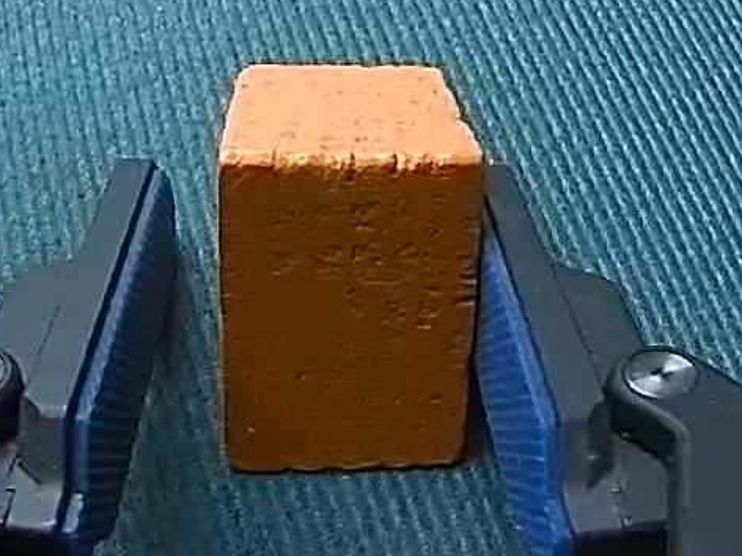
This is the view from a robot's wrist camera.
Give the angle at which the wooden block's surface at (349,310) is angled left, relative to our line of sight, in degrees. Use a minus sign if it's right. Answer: -3
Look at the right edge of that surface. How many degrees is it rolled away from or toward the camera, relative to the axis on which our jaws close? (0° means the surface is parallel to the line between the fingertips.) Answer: Toward the camera by 1 deg.
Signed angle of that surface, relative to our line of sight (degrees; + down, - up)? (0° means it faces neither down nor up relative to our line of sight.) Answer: 29
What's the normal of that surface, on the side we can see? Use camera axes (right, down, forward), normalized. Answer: (0.07, 0.45, -0.89)
